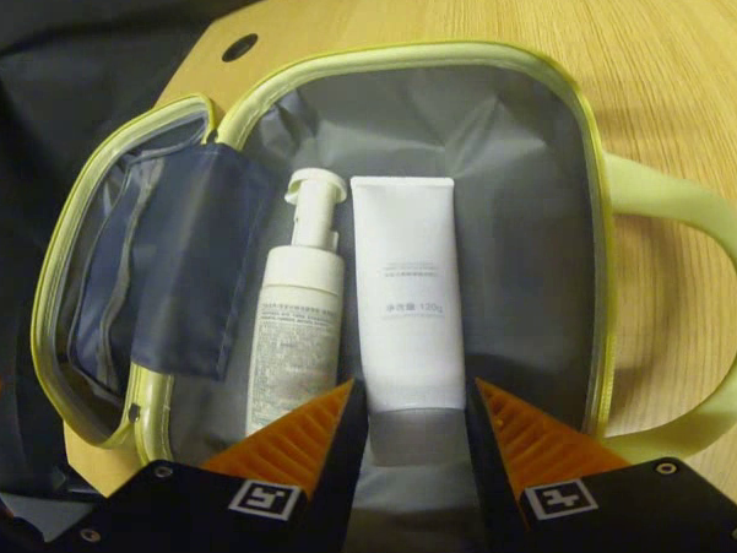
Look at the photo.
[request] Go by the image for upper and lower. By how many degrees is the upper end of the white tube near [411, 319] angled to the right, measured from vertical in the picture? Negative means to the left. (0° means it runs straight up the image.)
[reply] -4
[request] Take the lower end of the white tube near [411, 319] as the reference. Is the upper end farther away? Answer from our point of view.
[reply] yes
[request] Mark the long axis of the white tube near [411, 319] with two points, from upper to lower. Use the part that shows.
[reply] [402, 174] and [421, 463]
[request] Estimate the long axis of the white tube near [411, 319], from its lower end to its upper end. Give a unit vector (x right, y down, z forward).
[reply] (-0.02, -0.96, 0.27)
